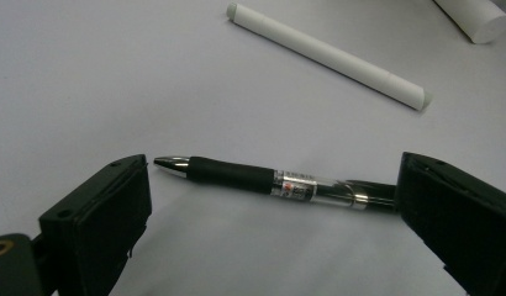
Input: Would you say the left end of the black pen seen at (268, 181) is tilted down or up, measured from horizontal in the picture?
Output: Up.
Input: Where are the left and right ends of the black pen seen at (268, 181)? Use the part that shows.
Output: (154, 163) and (394, 202)
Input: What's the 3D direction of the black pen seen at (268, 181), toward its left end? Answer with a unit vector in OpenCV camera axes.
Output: x=-0.98, y=-0.16, z=-0.06
